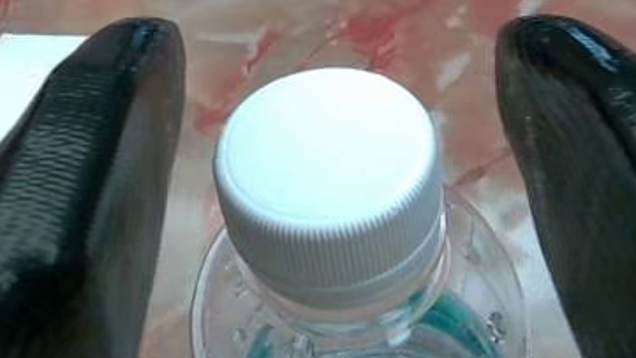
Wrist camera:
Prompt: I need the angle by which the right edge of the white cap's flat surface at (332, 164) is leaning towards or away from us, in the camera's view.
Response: towards by 14°

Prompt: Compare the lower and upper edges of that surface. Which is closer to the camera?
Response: lower

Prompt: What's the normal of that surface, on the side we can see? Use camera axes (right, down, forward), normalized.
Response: (-0.20, -0.60, -0.77)

